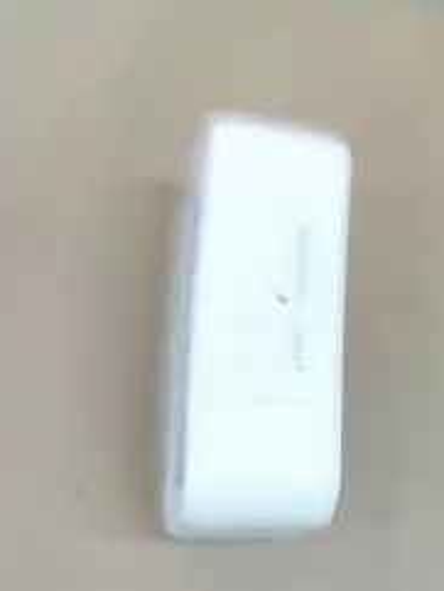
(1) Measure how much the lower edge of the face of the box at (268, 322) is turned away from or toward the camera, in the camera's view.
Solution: 20 degrees toward.
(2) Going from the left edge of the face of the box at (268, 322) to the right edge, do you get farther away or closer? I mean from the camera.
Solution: Farther away.
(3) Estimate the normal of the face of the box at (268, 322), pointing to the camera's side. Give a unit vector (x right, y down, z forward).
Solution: (0.11, -0.37, -0.92)
